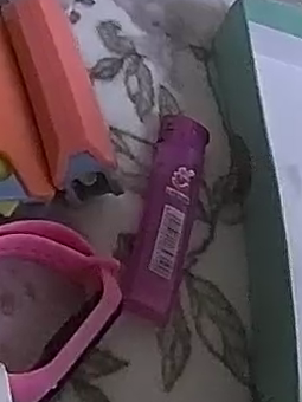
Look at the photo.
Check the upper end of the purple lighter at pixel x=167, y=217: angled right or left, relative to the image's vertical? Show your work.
Ends: upper x=186, y=115; lower x=142, y=318
Result: Right
